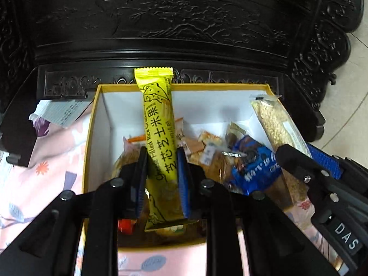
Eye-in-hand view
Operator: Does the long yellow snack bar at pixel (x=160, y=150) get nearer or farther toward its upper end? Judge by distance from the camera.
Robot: farther
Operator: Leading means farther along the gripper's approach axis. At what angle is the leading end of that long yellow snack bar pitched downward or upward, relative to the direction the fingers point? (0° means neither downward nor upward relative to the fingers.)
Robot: 50° up
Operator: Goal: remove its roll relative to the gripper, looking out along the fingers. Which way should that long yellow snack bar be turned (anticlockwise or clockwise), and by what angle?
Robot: turn it 5° clockwise
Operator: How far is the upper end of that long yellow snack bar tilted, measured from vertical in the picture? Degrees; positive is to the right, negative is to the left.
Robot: -4
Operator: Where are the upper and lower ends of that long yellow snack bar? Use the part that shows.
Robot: (x=155, y=66) and (x=166, y=233)
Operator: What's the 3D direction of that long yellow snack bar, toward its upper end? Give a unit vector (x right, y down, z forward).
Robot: [-0.11, -0.97, 0.24]
